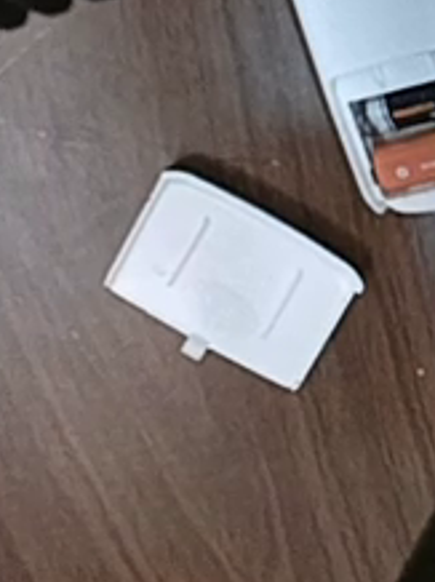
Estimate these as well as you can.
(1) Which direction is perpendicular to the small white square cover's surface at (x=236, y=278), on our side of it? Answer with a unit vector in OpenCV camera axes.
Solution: (-0.13, 0.36, -0.93)
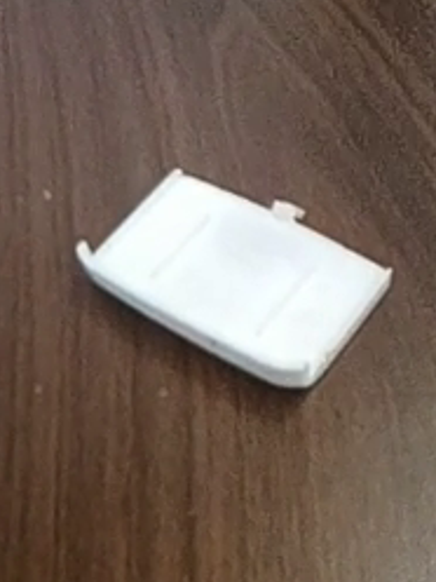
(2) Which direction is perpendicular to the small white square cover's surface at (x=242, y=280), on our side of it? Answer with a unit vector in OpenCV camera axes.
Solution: (-0.06, -0.69, -0.73)
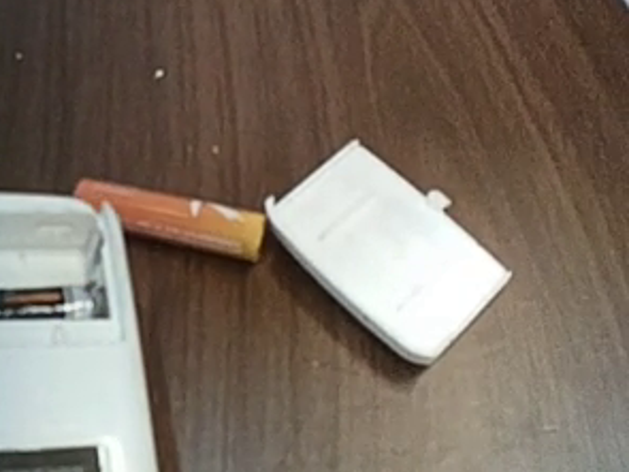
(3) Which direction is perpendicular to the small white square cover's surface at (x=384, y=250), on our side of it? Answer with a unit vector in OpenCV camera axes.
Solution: (0.14, -0.57, -0.81)
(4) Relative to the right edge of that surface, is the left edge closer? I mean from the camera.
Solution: Yes
